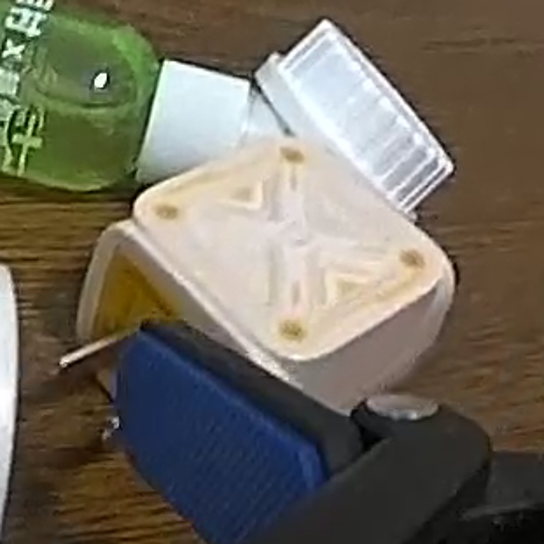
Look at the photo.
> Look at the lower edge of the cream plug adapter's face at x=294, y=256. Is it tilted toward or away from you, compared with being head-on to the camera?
Toward
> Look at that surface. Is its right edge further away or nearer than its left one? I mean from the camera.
Further away
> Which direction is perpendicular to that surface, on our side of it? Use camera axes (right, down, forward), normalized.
x=0.27, y=-0.70, z=-0.66
